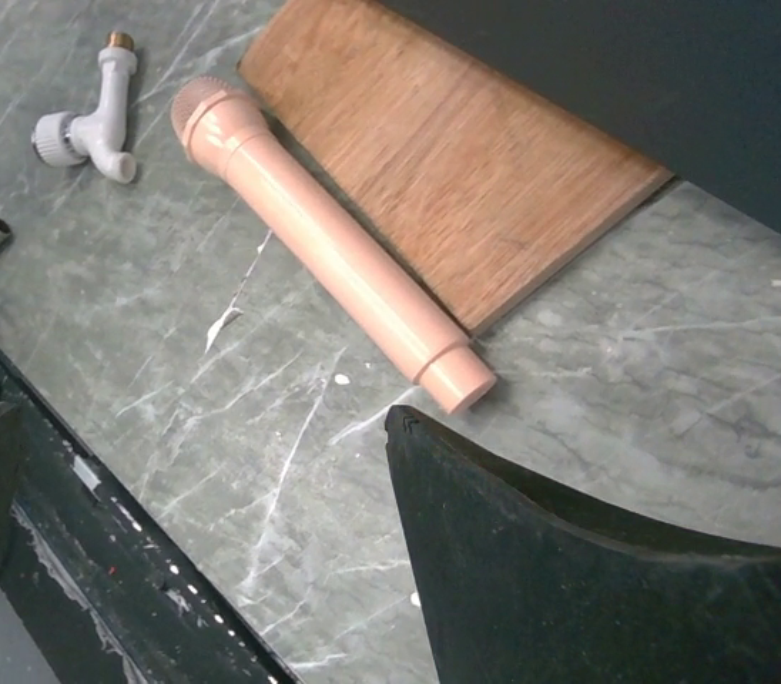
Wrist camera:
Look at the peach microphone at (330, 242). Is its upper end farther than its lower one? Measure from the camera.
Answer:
Yes.
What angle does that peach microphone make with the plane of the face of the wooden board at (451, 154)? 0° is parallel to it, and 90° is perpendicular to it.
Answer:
5°.
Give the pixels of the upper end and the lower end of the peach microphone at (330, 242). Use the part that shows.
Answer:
(184, 86) and (476, 399)
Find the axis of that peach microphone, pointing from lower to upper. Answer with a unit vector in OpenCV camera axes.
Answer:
x=-0.63, y=-0.72, z=0.29
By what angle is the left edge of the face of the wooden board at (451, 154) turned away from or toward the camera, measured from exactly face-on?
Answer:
Away by 20°.
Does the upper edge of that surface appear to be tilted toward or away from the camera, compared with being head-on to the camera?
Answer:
Away.
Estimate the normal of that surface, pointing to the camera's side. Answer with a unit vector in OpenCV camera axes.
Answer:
x=-0.38, y=-0.15, z=-0.91
